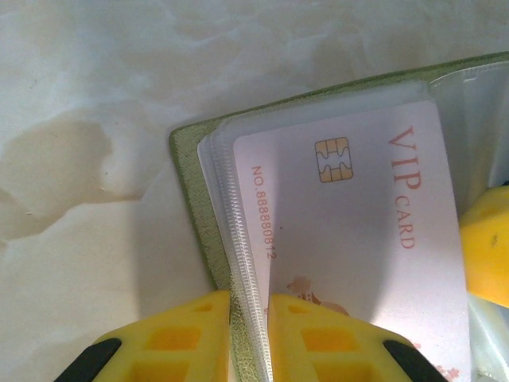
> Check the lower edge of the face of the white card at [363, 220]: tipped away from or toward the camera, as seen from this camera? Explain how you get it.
Normal (right, down, forward): x=-0.06, y=0.11, z=-0.99
Result: Away from the camera.
